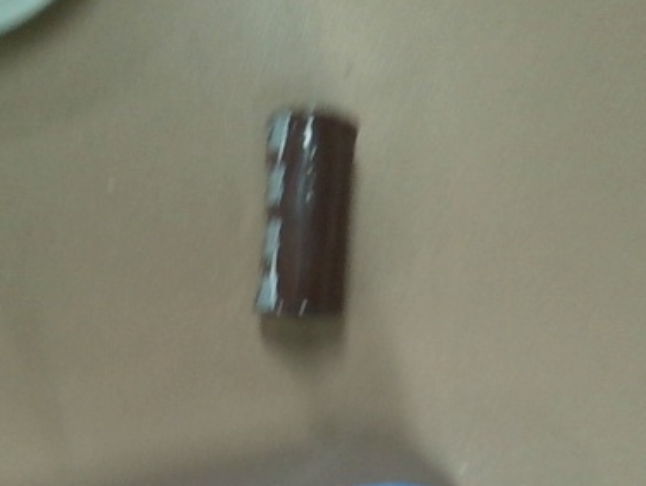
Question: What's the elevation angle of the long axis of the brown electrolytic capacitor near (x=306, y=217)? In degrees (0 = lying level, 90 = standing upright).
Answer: 0 degrees

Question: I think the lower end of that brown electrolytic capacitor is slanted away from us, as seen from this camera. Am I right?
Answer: no

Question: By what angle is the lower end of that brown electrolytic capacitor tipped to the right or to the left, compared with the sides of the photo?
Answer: 5 degrees left

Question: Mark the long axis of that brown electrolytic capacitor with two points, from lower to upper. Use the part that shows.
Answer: (x=297, y=317) and (x=316, y=109)

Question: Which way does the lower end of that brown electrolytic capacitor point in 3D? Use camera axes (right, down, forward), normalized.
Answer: (-0.08, 0.98, -0.17)

